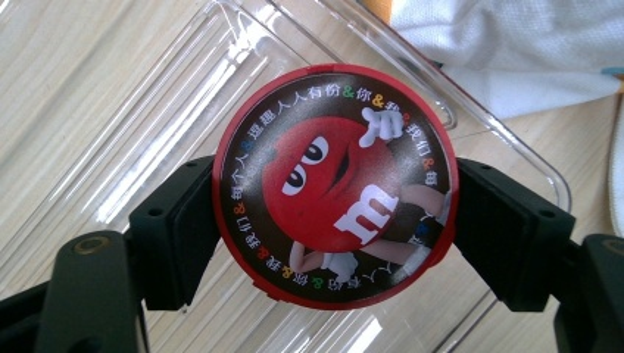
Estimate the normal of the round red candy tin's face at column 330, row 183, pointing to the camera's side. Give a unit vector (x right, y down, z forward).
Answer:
[-0.04, 0.06, -1.00]
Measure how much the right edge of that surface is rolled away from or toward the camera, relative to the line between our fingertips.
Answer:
2° toward the camera
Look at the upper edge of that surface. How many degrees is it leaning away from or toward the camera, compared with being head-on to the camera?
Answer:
5° toward the camera
